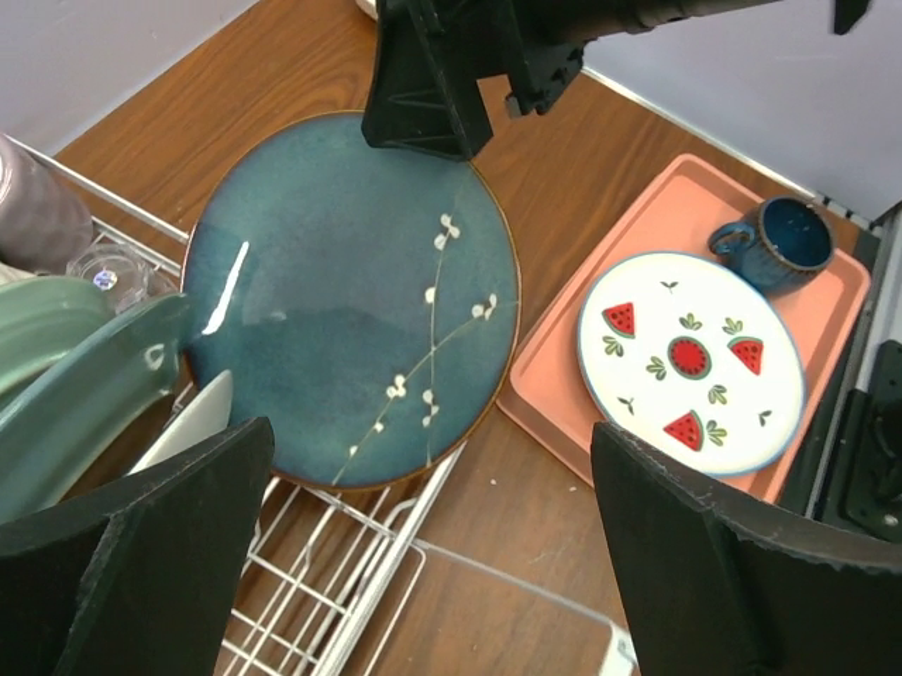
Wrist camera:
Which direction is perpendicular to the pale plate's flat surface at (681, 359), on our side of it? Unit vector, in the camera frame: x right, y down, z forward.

[0.15, -0.41, -0.90]

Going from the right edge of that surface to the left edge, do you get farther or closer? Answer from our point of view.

closer

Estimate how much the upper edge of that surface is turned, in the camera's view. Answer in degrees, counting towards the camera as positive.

-25

